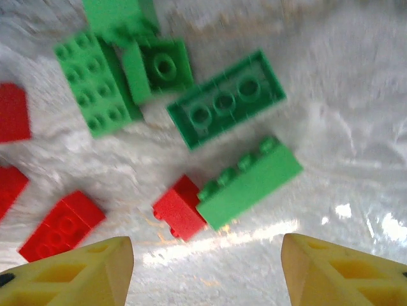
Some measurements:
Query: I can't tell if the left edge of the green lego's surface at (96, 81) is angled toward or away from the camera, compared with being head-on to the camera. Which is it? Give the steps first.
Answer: Normal (right, down, forward): [-0.17, 0.20, -0.97]
Result: away
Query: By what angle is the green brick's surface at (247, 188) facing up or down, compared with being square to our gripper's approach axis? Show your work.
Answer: Normal (right, down, forward): [-0.16, 0.21, -0.96]
Fingers: [0.00, -0.42, 0.91]
Result: 13 degrees up
